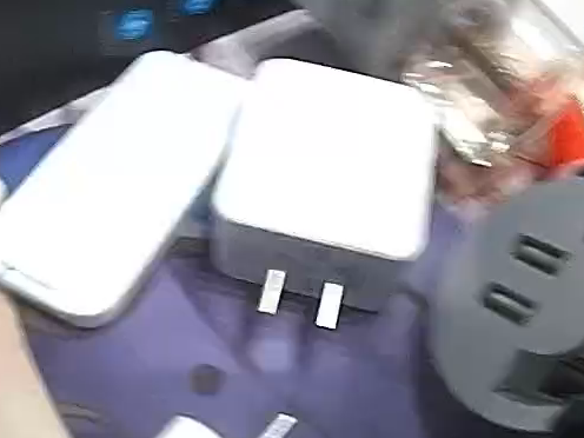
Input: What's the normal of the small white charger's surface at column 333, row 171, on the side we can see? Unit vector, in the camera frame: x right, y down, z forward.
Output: (0.10, -0.59, -0.80)
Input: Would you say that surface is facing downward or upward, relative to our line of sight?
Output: upward
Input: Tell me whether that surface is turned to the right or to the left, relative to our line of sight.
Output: to the right
